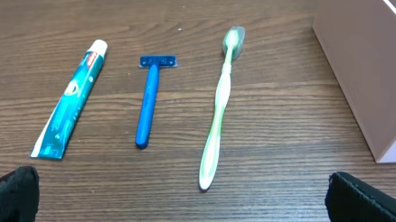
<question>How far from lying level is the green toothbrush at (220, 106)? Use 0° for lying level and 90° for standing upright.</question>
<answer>3 degrees</answer>
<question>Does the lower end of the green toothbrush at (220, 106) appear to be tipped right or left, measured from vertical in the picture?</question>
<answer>left</answer>
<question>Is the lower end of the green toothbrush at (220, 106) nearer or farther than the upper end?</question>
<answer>nearer</answer>
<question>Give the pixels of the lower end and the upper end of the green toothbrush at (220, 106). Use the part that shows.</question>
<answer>(204, 190) and (235, 25)</answer>
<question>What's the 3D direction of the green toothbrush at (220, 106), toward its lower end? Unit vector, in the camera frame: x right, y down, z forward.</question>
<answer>x=-0.20, y=0.82, z=-0.54</answer>
